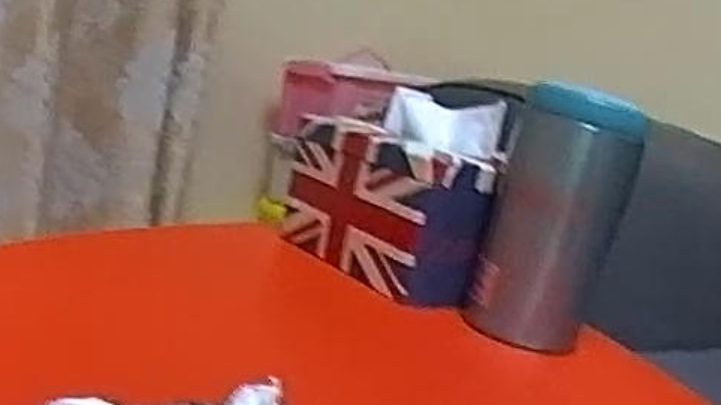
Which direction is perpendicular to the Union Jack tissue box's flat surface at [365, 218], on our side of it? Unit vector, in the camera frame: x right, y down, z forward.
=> x=-0.85, y=-0.04, z=-0.53
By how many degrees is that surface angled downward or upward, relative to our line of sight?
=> Upward by 4 degrees.
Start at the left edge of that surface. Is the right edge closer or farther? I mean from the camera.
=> Closer.
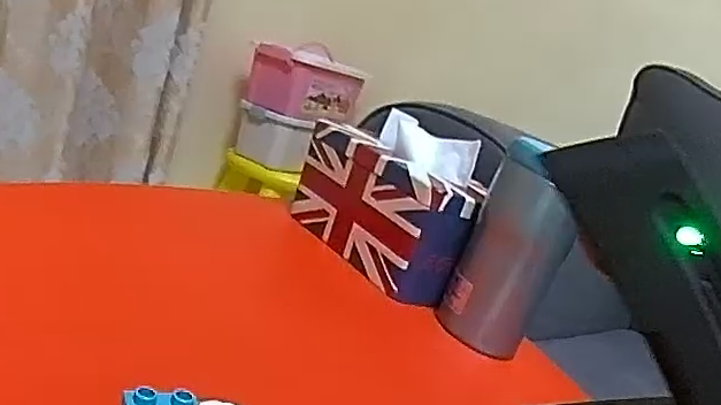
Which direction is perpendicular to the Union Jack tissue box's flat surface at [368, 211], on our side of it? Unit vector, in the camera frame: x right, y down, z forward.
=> x=-0.77, y=-0.11, z=-0.62
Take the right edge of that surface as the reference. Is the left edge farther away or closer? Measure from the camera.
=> Farther away.
